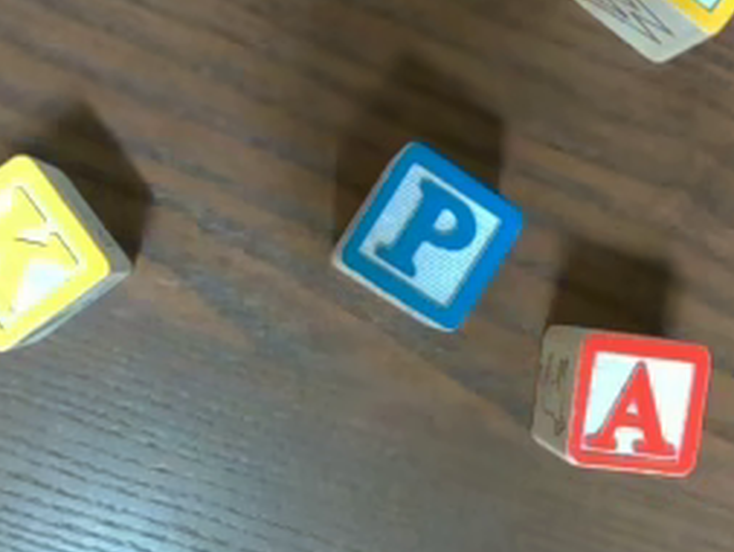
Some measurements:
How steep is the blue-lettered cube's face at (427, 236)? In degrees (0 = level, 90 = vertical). 0°.
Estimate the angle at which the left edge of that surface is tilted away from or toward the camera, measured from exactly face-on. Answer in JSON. {"direction": "toward", "degrees": 9}
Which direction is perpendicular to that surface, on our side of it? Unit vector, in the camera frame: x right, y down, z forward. x=0.09, y=0.00, z=-1.00
